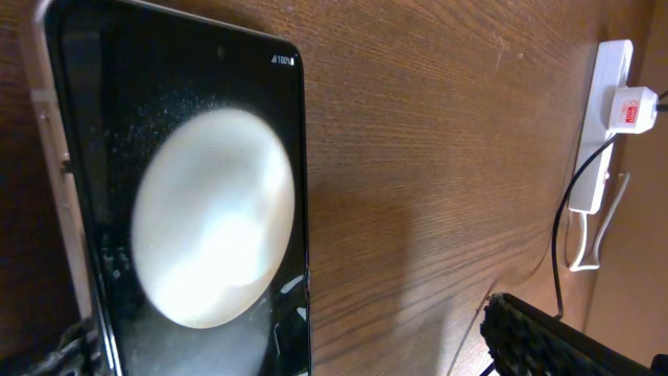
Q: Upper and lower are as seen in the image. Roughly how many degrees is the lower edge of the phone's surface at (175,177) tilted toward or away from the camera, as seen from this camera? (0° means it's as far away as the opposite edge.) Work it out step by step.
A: Normal (right, down, forward): [0.71, 0.12, -0.70]
Result: away from the camera by 6°
